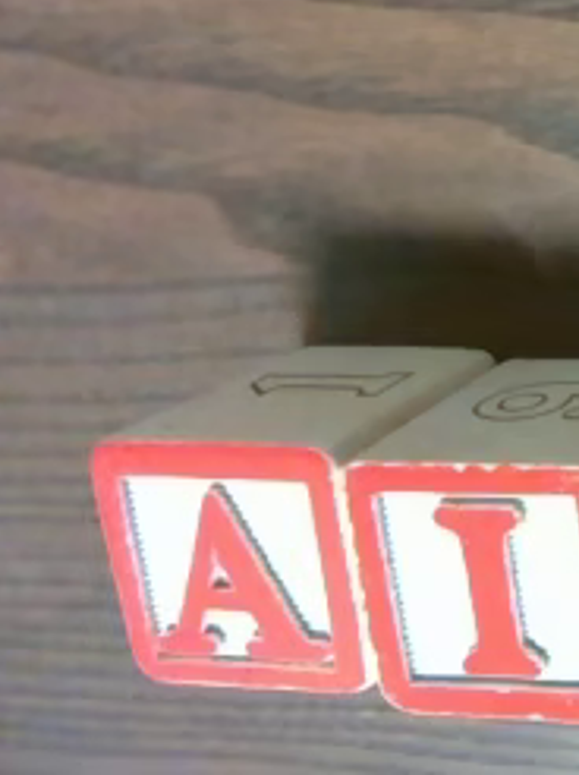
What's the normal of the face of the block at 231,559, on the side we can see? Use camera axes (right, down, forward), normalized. [-0.65, 0.34, -0.68]
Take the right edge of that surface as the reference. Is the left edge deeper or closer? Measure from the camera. deeper
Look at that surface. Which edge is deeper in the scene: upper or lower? lower
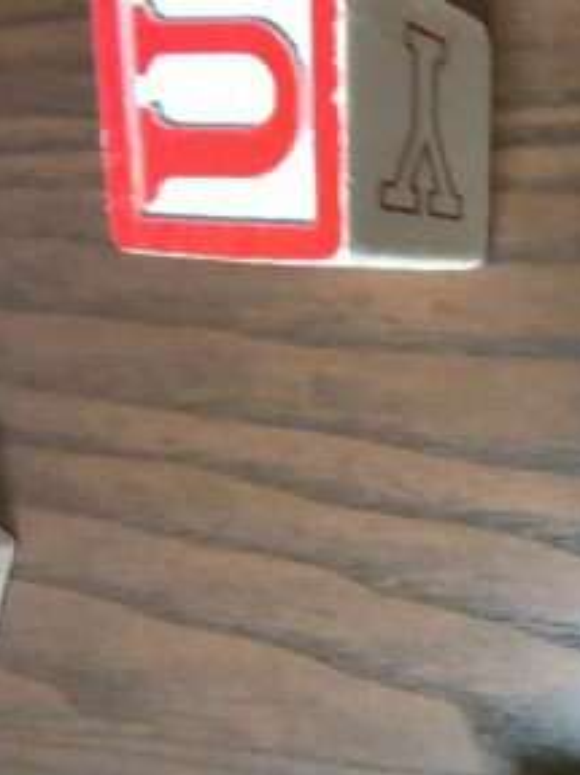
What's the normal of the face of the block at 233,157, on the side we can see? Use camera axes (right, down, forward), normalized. [-0.64, 0.13, -0.76]
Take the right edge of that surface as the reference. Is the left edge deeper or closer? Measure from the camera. deeper
